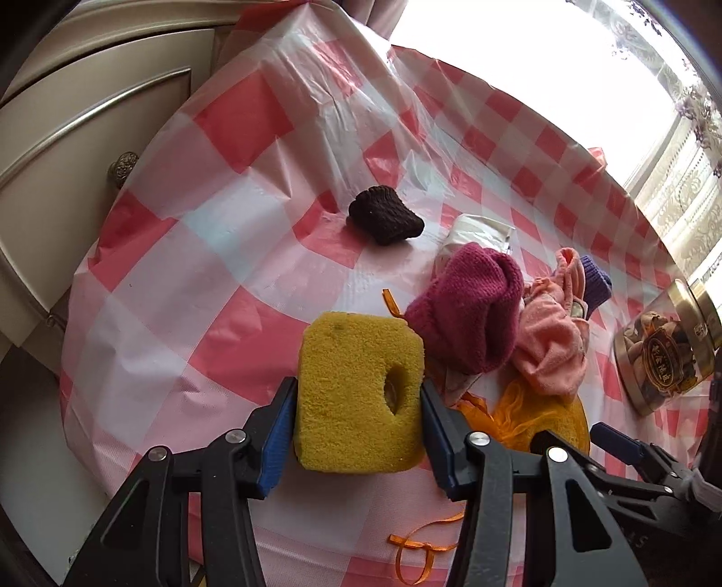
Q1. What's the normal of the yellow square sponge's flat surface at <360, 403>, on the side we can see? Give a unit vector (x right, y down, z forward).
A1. (0.18, -0.49, -0.85)

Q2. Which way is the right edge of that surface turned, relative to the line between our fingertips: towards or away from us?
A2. away

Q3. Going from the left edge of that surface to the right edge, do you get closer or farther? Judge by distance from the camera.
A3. farther

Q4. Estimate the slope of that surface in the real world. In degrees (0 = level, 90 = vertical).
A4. 10°

